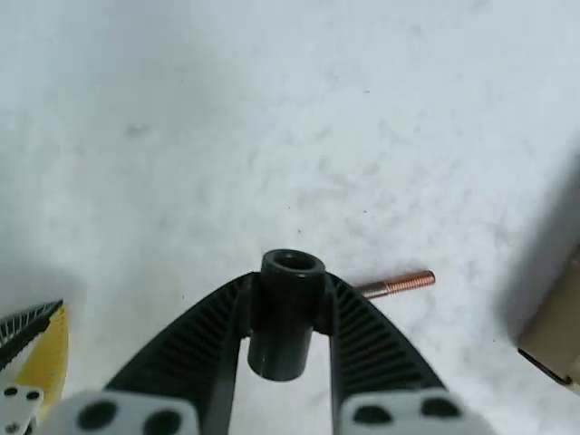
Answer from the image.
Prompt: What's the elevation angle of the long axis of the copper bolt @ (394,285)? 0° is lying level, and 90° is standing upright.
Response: 2 deg

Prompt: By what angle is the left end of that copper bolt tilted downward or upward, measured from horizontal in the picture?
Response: Downward by 14 deg

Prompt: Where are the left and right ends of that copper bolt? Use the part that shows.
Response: (356,295) and (434,275)

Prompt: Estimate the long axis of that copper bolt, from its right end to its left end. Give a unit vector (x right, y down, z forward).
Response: [-0.96, 0.26, 0.09]

